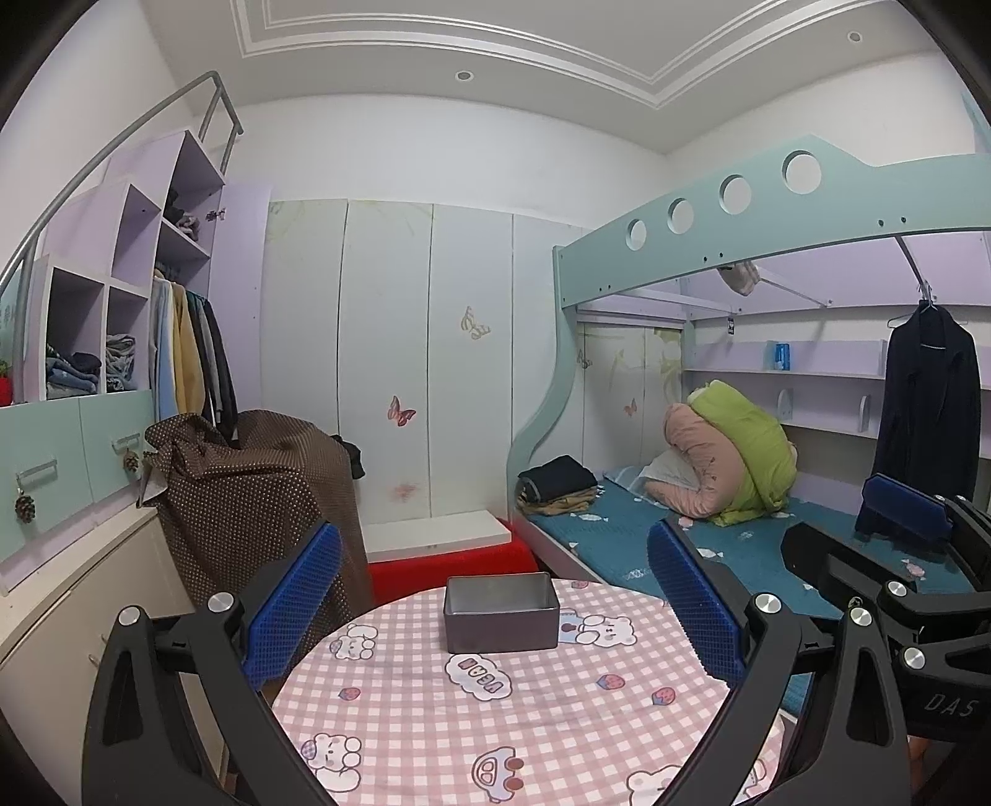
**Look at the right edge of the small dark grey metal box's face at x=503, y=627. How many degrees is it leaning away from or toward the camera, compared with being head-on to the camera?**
away by 5 degrees

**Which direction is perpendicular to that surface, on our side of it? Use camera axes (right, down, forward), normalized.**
(0.05, 0.07, -1.00)

